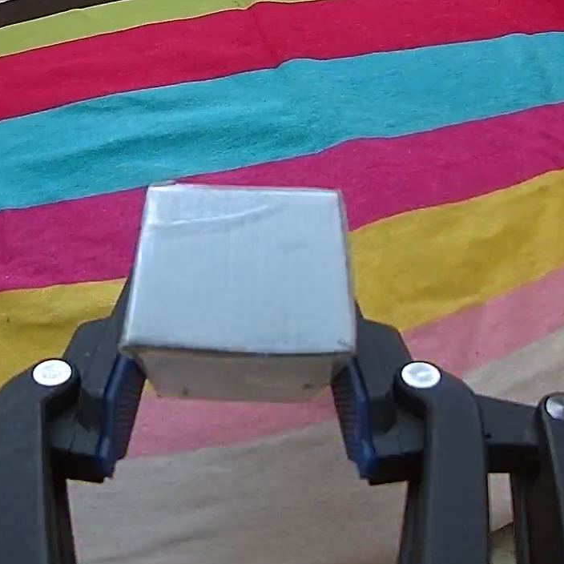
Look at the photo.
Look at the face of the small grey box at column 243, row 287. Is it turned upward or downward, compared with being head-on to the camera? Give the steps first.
Normal (right, down, forward): (0.04, -0.44, -0.90)
Result: Up
